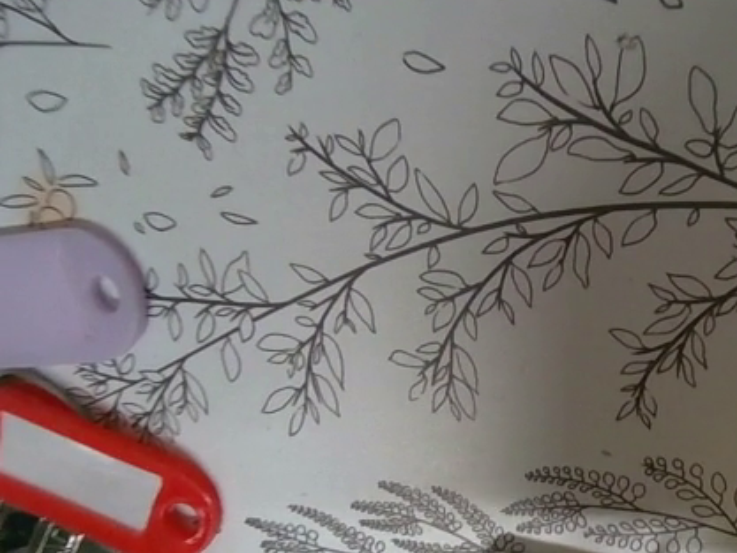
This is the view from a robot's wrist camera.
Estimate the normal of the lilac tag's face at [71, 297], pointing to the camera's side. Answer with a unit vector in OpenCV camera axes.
[-0.47, 0.25, -0.85]

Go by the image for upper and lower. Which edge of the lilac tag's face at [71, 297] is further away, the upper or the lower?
the lower edge

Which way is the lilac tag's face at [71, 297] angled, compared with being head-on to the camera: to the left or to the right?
to the left

